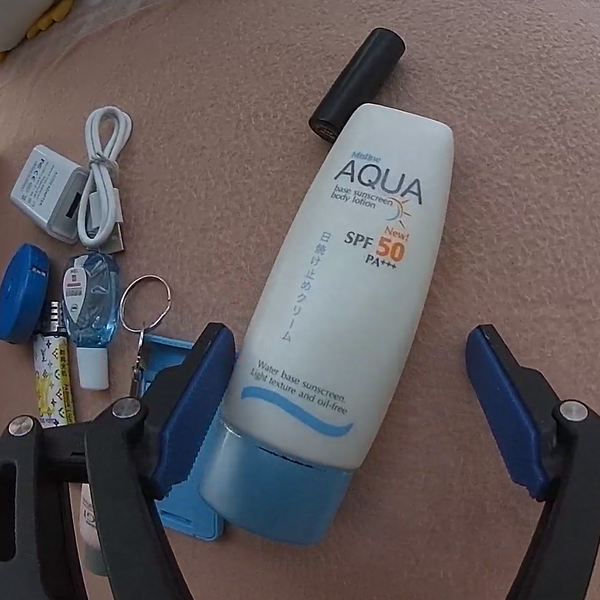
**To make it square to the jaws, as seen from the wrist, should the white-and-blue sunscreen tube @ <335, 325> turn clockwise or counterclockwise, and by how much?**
Turn it CCW by 23 deg

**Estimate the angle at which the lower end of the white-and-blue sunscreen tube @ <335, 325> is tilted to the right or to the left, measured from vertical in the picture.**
Left by 20 deg

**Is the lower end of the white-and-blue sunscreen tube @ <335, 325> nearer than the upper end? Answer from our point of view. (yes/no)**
Yes

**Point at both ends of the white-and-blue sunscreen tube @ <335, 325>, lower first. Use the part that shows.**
<258, 534> and <409, 111>

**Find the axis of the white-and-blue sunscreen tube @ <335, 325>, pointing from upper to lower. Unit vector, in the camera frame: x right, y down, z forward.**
(-0.35, 0.93, -0.13)

